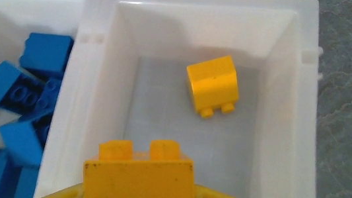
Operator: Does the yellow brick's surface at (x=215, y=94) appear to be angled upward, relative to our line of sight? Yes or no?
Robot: no
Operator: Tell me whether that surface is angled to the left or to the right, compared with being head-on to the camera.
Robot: right
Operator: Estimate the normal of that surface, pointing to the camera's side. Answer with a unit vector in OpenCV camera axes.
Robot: (0.23, 0.55, -0.80)
